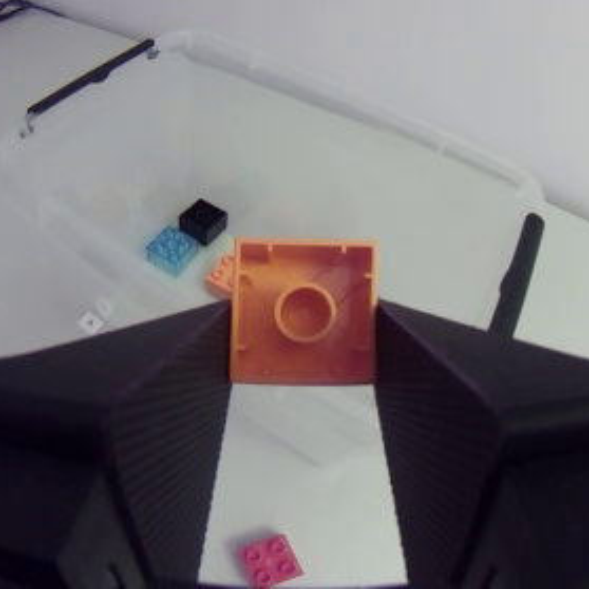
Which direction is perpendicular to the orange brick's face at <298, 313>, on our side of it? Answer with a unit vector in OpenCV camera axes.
x=-0.01, y=-0.09, z=-1.00
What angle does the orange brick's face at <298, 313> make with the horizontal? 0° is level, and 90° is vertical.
28°
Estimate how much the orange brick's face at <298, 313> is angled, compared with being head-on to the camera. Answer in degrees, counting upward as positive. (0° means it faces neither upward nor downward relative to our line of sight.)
3
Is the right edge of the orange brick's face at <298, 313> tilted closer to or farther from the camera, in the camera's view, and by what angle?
0°
